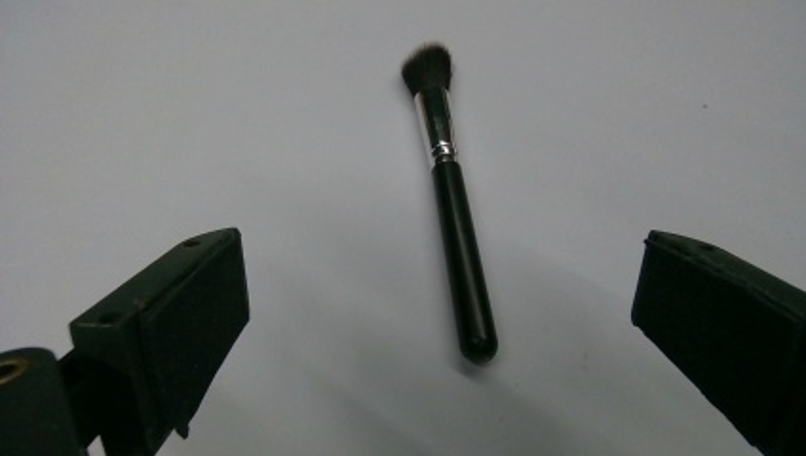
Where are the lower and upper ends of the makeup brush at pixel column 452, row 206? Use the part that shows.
column 481, row 364 and column 422, row 46
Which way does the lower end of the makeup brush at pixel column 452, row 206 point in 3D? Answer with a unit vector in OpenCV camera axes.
(0.08, 0.83, -0.55)
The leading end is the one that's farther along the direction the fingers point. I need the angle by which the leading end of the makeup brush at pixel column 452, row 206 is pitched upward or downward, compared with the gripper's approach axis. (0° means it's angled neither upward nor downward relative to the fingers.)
Upward by 39 degrees
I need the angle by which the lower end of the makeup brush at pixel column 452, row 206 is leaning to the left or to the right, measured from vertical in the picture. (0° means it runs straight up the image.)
To the right by 11 degrees
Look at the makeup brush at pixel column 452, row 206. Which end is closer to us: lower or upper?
The lower end
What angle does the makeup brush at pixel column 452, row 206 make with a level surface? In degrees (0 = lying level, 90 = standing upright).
1 degree
